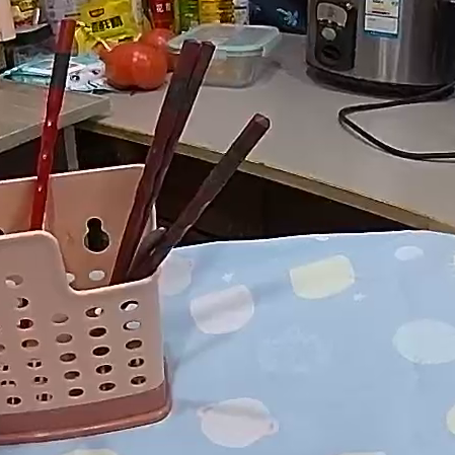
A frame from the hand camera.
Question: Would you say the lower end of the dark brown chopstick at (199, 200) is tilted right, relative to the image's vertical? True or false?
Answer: false

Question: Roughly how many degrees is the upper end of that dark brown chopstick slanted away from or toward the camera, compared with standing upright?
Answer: toward by 22 degrees

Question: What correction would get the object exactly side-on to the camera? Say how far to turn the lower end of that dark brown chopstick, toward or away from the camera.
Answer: turn it toward the camera by 41 degrees

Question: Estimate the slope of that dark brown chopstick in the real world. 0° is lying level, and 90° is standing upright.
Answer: 51 degrees

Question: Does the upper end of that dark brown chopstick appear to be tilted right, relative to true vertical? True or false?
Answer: true

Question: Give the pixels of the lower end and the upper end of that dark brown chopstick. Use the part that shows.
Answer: (131, 283) and (268, 119)

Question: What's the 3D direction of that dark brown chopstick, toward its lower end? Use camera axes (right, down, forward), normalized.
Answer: (-0.52, 0.57, 0.64)

